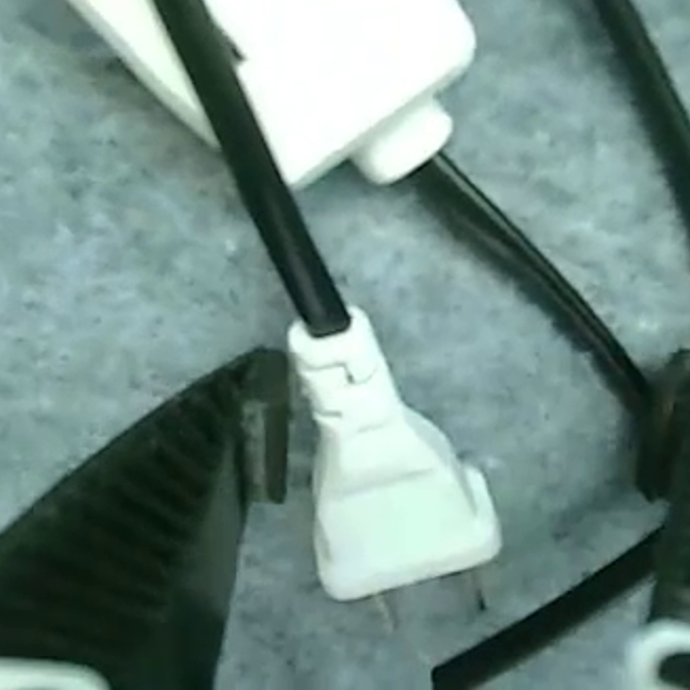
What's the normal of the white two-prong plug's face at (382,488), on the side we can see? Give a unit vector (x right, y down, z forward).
[0.06, 0.53, -0.85]
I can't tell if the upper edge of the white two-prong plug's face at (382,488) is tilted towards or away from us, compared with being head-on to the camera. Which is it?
Towards us.
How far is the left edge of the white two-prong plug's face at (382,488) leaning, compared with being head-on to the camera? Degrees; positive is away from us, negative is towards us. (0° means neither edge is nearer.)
-7
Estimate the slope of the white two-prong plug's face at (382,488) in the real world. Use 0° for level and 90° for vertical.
2°.
